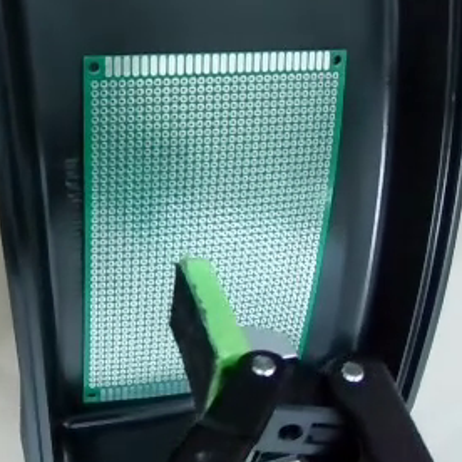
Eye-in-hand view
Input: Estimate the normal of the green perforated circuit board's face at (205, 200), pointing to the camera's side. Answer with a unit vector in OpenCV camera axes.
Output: x=0.34, y=0.45, z=-0.82
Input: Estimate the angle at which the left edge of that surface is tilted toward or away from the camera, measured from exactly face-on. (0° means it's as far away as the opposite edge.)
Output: 20 degrees toward the camera.
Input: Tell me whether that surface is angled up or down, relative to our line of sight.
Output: Down.
